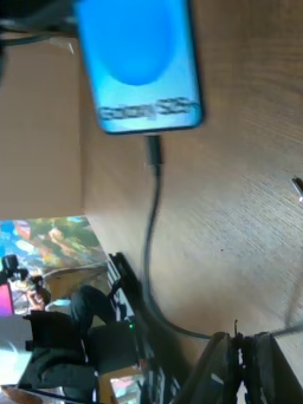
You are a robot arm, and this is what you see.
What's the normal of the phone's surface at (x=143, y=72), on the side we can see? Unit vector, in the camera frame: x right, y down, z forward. x=-0.54, y=0.31, z=-0.78
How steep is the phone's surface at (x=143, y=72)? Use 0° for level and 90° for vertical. 38 degrees
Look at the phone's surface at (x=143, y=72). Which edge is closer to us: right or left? right
